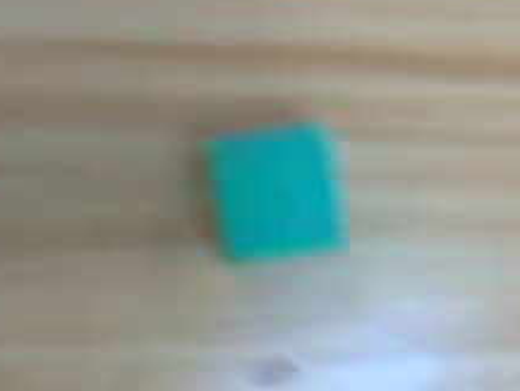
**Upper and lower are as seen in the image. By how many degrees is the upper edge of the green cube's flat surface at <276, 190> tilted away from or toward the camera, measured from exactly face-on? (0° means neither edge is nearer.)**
2° away from the camera

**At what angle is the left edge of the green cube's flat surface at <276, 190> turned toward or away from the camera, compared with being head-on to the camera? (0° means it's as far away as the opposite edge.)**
3° toward the camera

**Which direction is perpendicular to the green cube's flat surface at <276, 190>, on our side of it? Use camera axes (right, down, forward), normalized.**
[0.03, -0.03, -1.00]

